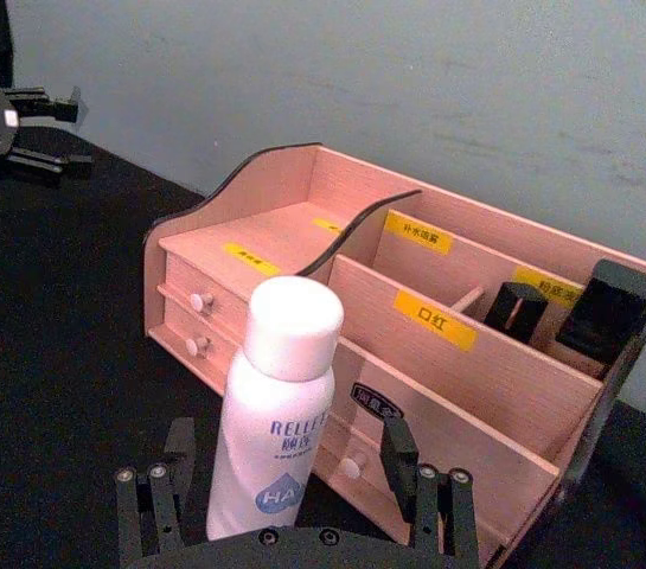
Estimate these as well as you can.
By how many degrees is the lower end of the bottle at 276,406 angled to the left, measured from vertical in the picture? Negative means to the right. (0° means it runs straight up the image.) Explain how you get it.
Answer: Ends: lower 240,549; upper 308,279
Result: 14
